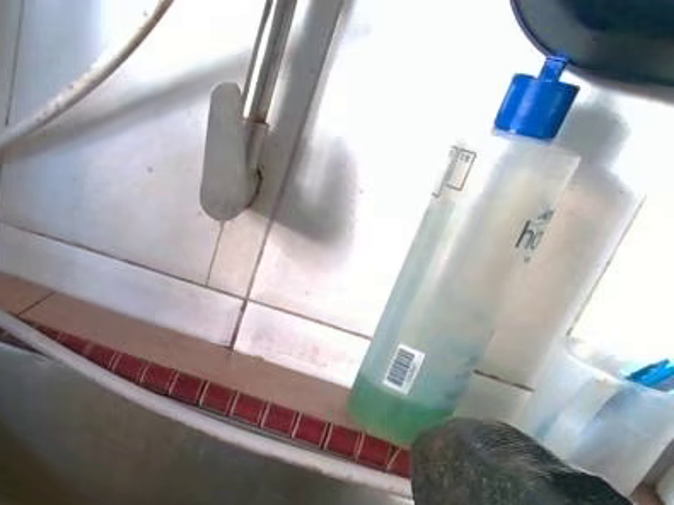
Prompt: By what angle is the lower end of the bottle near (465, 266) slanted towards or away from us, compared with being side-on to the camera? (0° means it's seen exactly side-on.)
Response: 7° away from us

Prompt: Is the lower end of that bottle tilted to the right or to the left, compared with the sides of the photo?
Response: to the left

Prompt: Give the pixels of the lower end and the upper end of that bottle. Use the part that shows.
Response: (384, 439) and (563, 58)

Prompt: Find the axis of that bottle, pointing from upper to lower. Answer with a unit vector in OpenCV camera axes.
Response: x=-0.33, y=0.93, z=0.15

